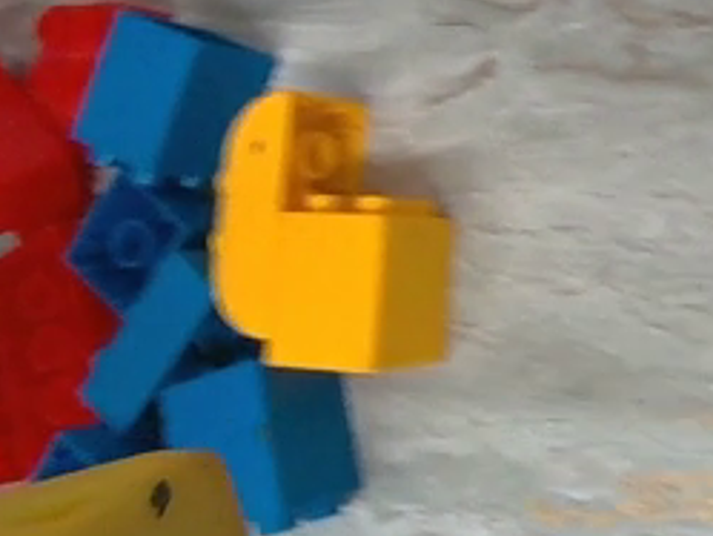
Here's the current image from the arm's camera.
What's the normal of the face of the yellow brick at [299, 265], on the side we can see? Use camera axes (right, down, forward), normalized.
x=-0.62, y=-0.02, z=-0.78
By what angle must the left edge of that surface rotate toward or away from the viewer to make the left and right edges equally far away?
Turn it toward the viewer by 41 degrees.
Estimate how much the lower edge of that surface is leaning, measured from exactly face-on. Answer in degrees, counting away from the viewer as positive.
-2
